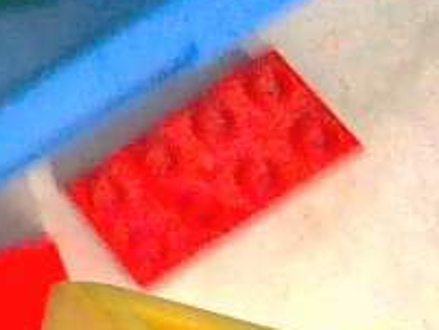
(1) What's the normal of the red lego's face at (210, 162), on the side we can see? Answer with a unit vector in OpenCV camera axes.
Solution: [0.28, 0.04, -0.96]
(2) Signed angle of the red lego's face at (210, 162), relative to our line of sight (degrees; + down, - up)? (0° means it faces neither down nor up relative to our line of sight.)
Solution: 3
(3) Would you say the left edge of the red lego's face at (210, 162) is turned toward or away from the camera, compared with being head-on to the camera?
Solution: toward
